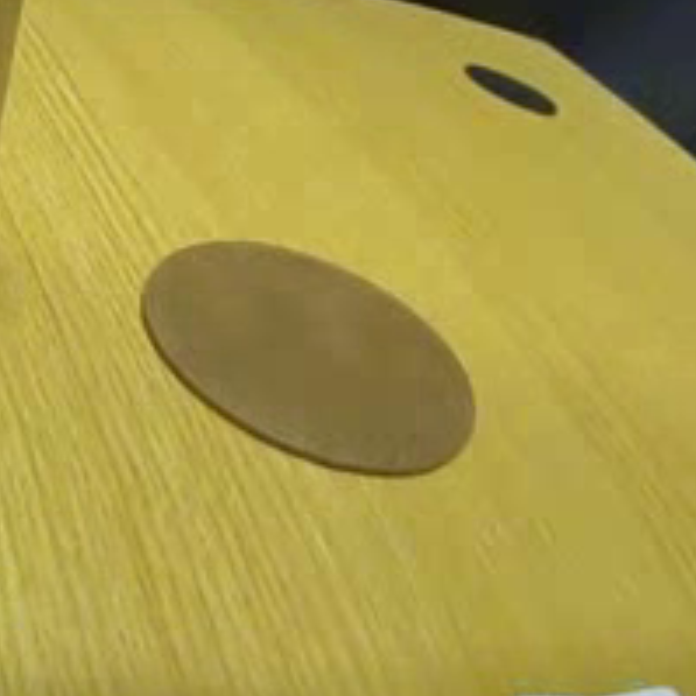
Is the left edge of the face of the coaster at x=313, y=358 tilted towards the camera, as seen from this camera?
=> yes
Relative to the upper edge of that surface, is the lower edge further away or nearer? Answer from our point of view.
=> nearer
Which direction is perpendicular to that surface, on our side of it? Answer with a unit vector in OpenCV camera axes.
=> [0.42, -0.73, -0.54]
